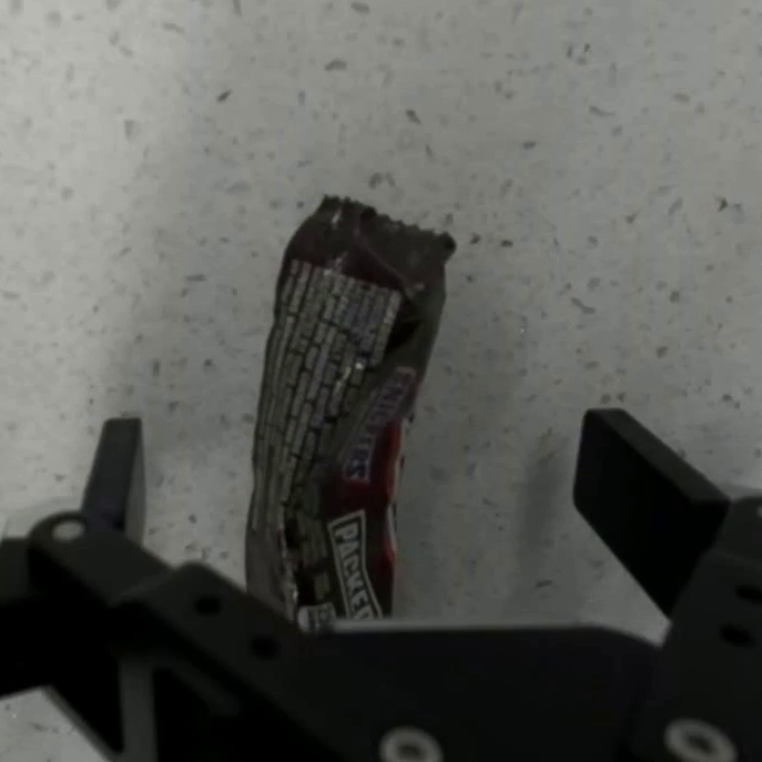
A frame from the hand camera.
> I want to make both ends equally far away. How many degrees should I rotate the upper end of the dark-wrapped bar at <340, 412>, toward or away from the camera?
Turn it 20° away from the camera
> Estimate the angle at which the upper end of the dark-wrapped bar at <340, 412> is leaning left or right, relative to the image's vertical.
8° right
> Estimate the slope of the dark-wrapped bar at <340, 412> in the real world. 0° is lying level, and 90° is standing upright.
2°
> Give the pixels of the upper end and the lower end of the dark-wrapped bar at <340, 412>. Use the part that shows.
<369, 200> and <309, 628>
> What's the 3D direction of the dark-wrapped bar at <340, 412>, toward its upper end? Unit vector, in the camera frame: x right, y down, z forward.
x=0.14, y=-0.95, z=-0.28
